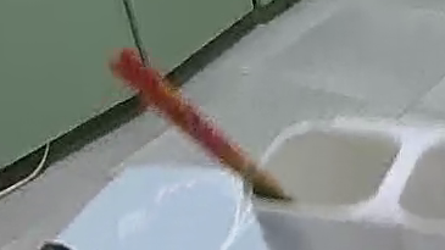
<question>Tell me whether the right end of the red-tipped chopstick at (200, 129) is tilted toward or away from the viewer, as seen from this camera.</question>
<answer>away</answer>
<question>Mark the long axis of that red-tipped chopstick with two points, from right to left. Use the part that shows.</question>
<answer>(285, 202) and (116, 55)</answer>
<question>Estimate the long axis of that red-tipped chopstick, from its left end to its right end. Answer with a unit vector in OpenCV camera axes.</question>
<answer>(0.68, 0.59, 0.44)</answer>
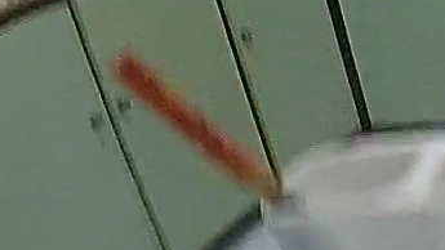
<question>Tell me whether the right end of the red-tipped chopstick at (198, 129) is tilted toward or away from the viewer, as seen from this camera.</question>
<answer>away</answer>
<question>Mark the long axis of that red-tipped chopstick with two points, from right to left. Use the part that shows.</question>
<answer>(280, 199) and (116, 59)</answer>
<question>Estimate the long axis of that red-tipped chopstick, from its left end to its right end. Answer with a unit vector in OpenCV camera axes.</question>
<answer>(0.73, 0.64, 0.25)</answer>
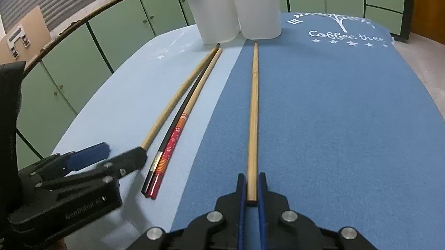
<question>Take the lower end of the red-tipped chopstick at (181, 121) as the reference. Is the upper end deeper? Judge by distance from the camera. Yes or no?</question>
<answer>yes</answer>
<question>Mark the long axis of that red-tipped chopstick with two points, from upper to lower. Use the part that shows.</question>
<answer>(221, 49) and (150, 198)</answer>
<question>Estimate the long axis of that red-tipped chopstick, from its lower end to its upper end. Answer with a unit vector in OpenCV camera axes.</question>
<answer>(0.23, -0.74, 0.64)</answer>
